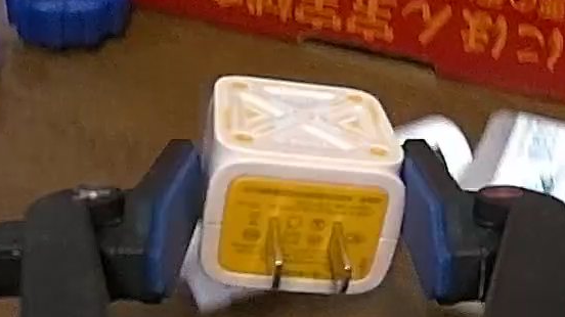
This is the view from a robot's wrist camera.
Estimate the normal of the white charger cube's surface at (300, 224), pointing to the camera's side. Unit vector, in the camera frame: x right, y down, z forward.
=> [0.10, 0.37, -0.92]
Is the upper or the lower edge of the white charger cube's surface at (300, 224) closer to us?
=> upper
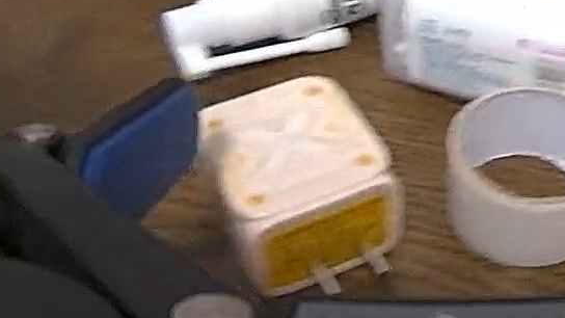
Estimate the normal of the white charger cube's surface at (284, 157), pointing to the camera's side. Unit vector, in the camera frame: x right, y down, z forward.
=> [-0.08, -0.68, -0.73]
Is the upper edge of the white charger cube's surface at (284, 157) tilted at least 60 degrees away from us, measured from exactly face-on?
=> no
